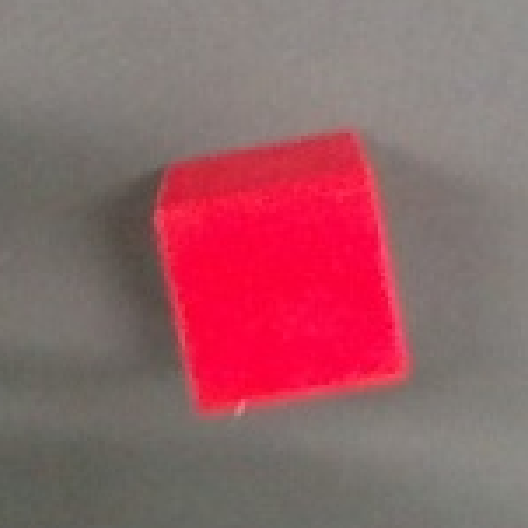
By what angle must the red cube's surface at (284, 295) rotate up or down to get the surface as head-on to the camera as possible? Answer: Turn it up by 18°
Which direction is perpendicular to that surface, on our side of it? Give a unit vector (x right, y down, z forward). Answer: (0.01, 0.28, -0.96)
